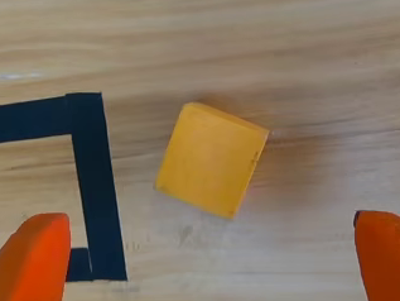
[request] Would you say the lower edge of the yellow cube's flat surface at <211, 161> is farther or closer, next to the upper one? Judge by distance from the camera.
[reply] farther
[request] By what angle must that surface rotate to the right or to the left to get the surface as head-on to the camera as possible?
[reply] turn it to the right by 8 degrees
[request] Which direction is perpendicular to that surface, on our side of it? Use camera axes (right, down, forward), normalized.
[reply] x=-0.16, y=0.13, z=-0.98
